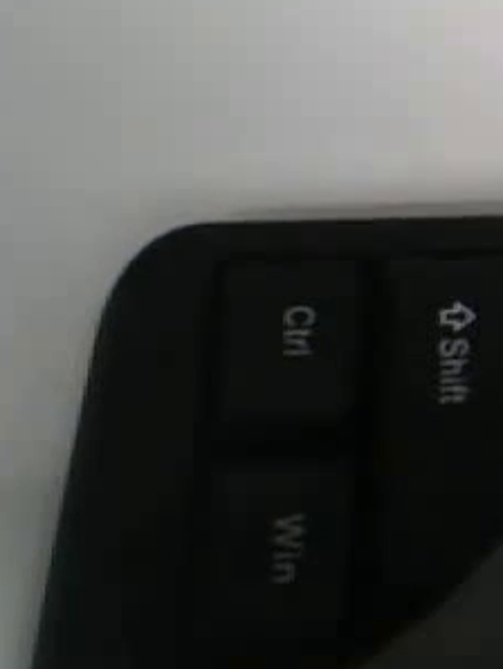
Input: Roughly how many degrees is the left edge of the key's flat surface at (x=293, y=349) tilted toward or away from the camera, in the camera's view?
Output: Away by 18 deg.
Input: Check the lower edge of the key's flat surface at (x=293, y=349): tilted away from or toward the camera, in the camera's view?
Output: Toward.
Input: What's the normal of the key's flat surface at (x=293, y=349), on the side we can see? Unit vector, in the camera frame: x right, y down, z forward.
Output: [-0.32, -0.31, -0.90]
